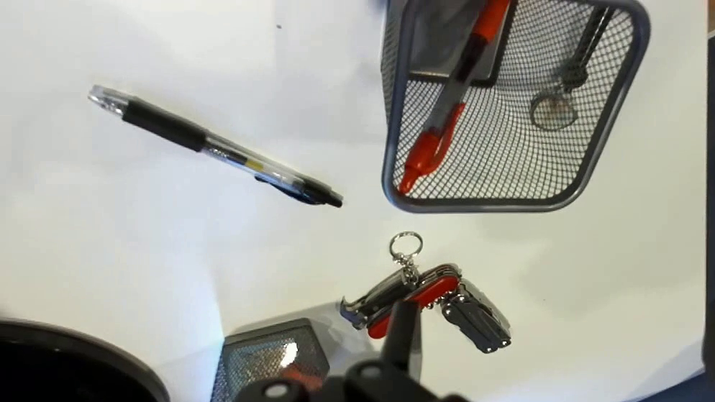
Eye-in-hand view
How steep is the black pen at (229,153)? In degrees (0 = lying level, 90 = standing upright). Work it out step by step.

Ends: left (90,90); right (341,205)
Axis, right to left (right, down, forward): x=-0.82, y=-0.39, z=-0.43
Up: x=0.11, y=0.60, z=-0.80
Result: 1 degree

